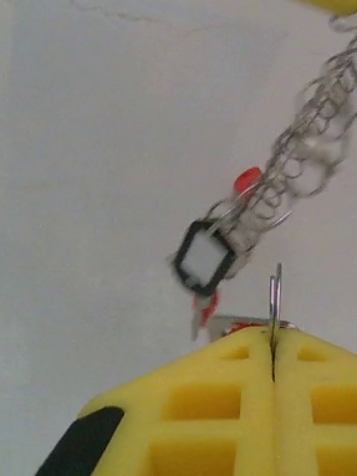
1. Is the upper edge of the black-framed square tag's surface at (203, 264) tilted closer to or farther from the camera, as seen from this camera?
Closer.
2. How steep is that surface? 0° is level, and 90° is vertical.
83°.
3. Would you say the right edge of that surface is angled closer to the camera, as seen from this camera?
Yes.
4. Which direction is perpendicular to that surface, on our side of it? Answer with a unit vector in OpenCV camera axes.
(-0.64, 0.43, -0.64)
